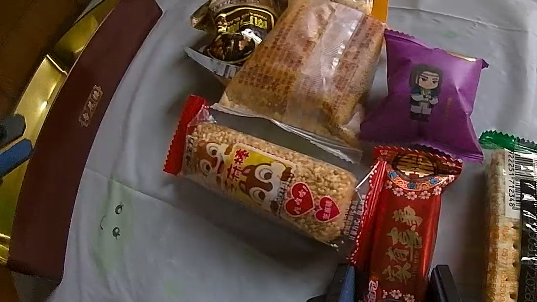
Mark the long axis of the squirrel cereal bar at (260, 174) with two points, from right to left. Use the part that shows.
(350, 217) and (172, 128)
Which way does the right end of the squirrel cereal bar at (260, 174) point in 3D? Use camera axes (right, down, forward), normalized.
x=0.78, y=0.35, z=-0.51
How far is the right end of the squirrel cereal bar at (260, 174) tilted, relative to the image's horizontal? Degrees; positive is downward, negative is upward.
27
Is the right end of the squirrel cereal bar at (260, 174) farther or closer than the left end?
closer
